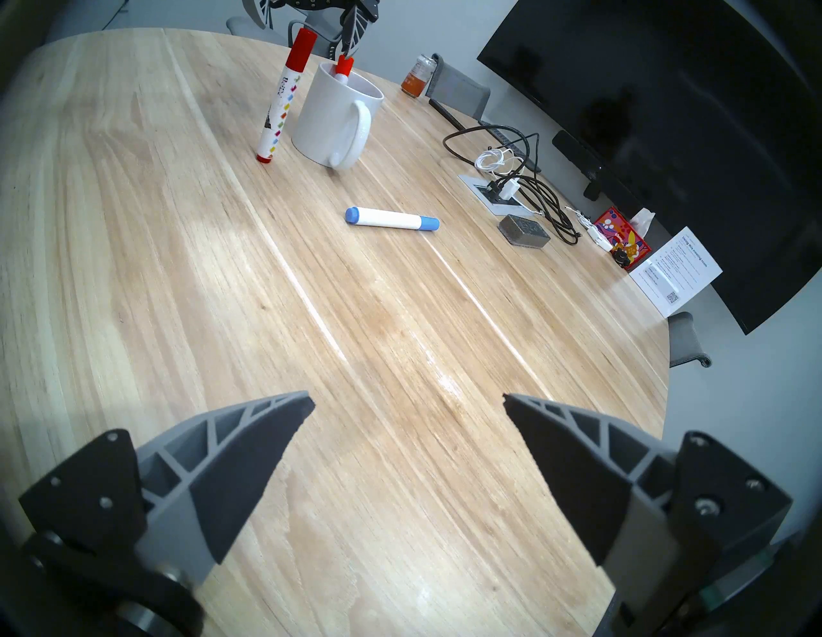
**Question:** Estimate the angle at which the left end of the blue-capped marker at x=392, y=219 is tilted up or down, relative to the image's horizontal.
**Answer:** Up by 7°.

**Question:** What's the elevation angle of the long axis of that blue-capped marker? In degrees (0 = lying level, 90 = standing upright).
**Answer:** 0°.

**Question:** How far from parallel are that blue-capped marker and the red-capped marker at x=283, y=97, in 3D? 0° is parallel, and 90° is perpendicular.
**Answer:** 88°.

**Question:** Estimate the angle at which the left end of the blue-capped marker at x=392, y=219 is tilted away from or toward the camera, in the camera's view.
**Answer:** Toward by 42°.

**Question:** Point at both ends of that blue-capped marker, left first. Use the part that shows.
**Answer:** x=345, y=214 and x=439, y=225

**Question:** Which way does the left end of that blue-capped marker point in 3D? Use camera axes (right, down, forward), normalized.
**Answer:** [-0.72, 0.12, -0.69]

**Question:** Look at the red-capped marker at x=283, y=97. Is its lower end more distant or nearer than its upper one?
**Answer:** More distant.

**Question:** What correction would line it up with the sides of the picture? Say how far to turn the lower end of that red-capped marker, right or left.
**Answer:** Turn it right by 20°.

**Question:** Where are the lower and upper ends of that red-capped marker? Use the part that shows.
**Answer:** x=262, y=162 and x=310, y=29

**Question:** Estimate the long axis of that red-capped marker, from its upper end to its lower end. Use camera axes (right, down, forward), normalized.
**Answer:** [-0.50, 0.62, 0.60]

